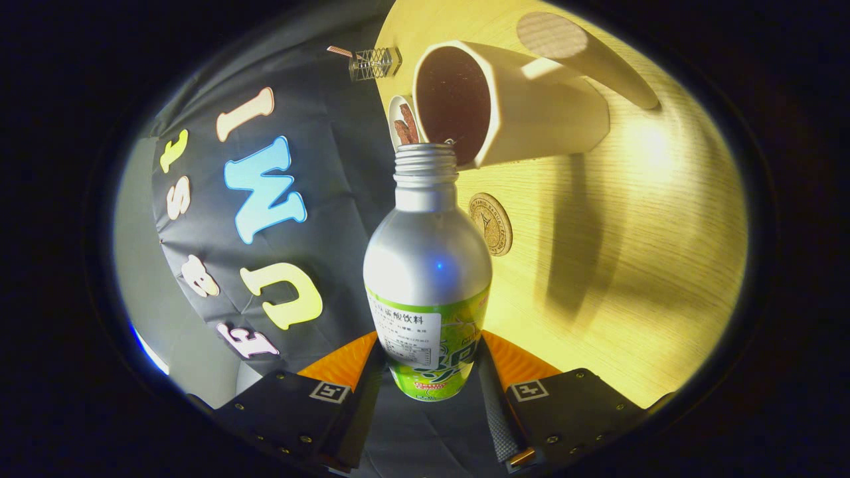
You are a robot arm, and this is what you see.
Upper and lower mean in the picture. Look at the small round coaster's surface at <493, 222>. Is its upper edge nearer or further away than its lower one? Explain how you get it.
Normal (right, down, forward): (-0.90, 0.31, -0.31)
Result: Nearer.

